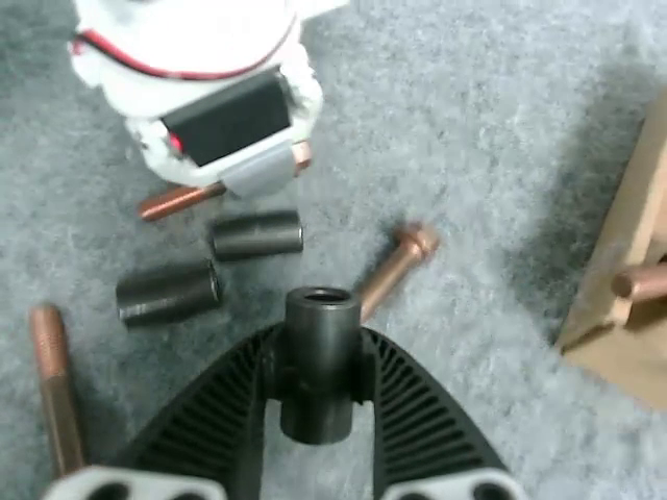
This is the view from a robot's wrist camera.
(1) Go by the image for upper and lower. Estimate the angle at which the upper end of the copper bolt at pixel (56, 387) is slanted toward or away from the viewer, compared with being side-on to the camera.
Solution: 26 deg away.
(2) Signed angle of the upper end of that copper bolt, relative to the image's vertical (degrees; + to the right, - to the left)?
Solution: -9
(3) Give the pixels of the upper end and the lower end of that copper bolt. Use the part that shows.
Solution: (43, 304) and (70, 473)
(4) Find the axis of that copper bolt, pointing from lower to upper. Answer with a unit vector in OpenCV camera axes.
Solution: [-0.42, -0.76, 0.49]
